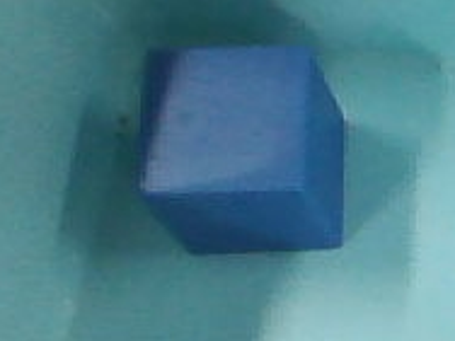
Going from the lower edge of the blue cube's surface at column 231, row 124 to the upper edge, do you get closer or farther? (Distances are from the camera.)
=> farther
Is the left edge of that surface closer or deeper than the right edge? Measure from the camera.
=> deeper
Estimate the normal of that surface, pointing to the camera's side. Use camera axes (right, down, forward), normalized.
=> (-0.30, -0.43, -0.85)
